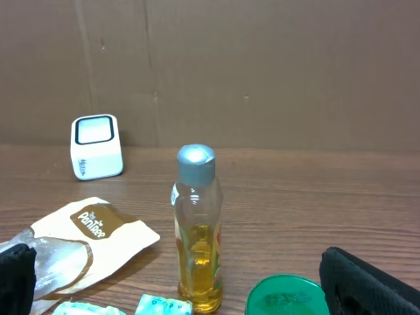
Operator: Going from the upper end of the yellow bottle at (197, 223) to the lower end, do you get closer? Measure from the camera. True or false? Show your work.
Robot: Ends: lower (199, 312); upper (195, 144)
Axis, upper to lower (right, down, forward): (0.01, 0.94, 0.33)
Result: False
